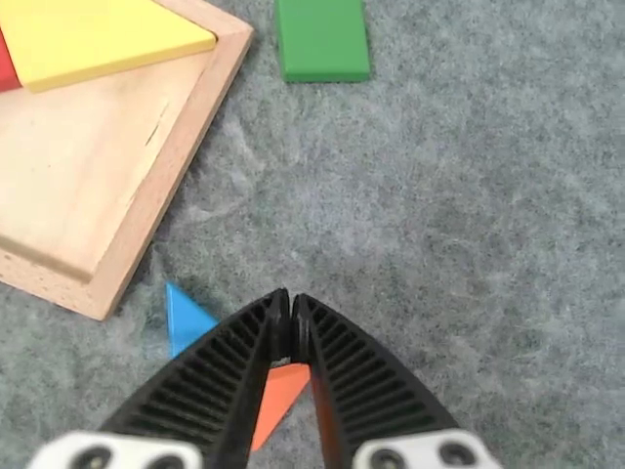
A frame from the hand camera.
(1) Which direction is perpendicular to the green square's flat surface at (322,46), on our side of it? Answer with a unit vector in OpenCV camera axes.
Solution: [0.20, -0.10, -0.97]
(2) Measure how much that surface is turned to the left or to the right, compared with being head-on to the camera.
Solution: 15° right.
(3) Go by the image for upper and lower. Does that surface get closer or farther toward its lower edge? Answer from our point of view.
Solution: Closer.
